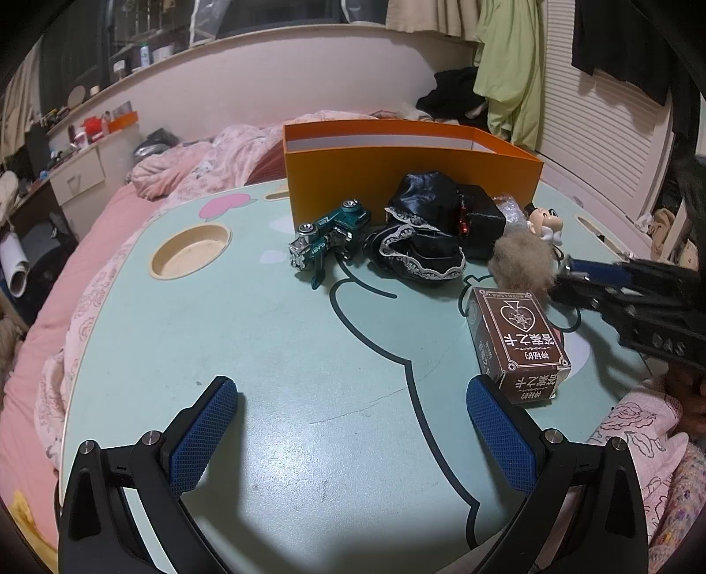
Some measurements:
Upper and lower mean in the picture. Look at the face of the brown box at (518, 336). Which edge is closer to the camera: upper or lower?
the lower edge

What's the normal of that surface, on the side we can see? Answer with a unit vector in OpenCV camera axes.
(-0.03, -0.79, -0.61)

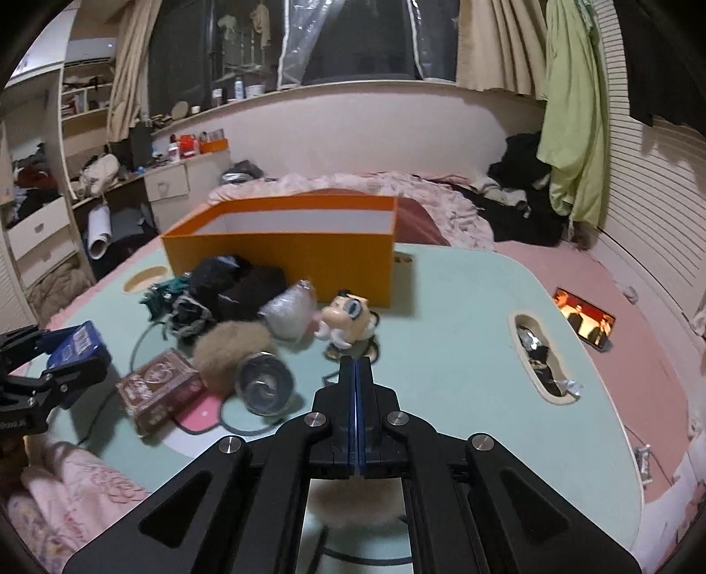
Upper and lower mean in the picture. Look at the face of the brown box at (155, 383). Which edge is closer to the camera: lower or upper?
the lower edge

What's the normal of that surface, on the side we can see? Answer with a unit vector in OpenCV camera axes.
(0.04, -0.89, -0.46)

